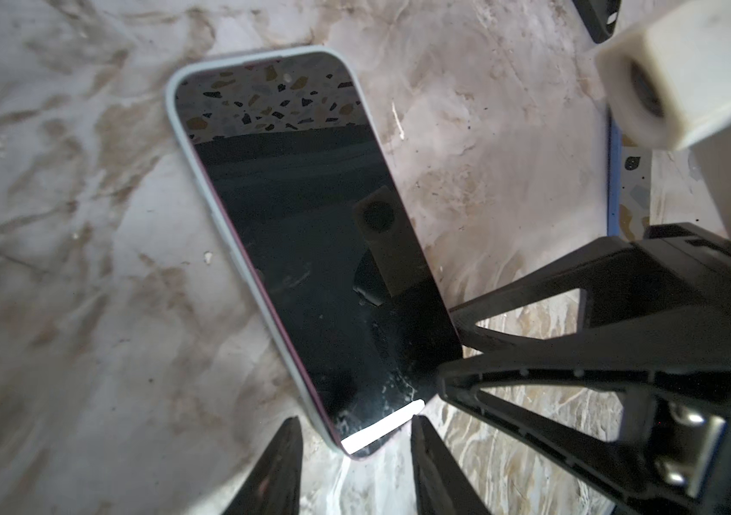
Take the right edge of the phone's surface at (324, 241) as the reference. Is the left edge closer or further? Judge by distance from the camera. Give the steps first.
Normal (right, down, forward): x=0.47, y=-0.08, z=-0.88
Result: Closer.
